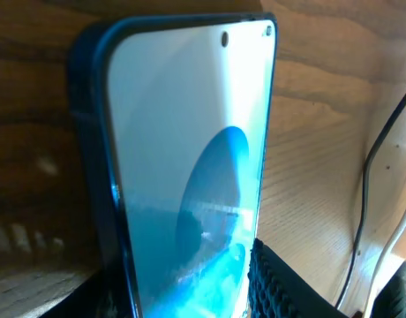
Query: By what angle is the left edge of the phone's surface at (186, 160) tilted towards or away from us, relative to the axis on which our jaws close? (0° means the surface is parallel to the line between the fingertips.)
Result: Towards by 46°
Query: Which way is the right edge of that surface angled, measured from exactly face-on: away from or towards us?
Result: Away
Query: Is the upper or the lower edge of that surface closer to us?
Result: Upper
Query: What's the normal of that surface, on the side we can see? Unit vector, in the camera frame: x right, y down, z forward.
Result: (0.74, 0.26, -0.63)
